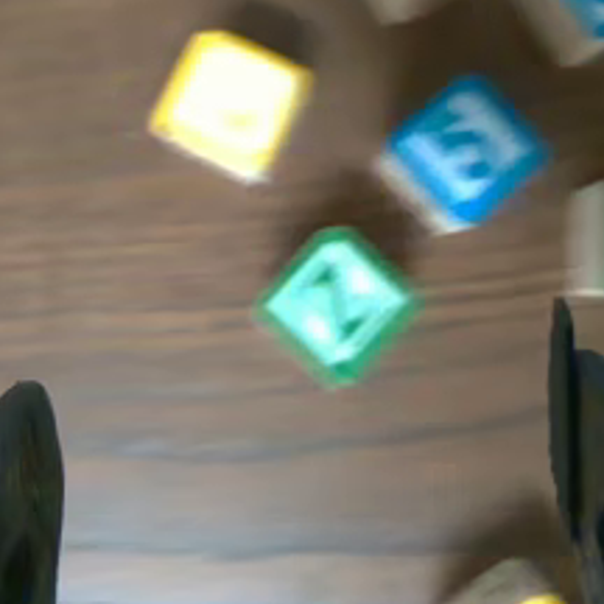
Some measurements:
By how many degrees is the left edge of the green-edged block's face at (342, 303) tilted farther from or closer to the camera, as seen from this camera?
3 degrees closer to the camera
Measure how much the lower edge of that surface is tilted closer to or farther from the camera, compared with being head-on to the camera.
4 degrees farther from the camera
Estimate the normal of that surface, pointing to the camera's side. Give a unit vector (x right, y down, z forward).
x=0.02, y=0.06, z=-1.00
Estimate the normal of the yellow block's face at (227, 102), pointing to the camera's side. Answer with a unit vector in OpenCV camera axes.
x=0.01, y=0.03, z=-1.00
